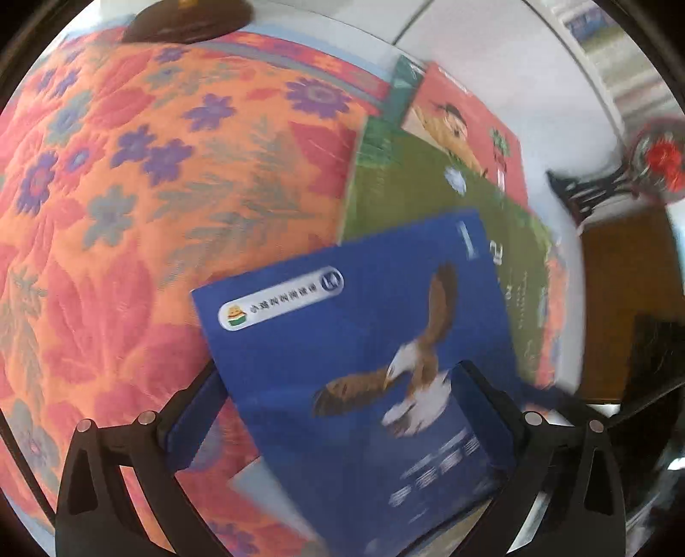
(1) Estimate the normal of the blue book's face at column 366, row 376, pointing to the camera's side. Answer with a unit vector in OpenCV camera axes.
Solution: x=0.34, y=-0.09, z=-0.93
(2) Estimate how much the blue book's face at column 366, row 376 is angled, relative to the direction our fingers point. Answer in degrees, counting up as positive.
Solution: 20
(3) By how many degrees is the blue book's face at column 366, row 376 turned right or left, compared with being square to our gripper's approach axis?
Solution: Right by 20°
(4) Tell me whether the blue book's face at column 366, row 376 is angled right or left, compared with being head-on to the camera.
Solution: Right
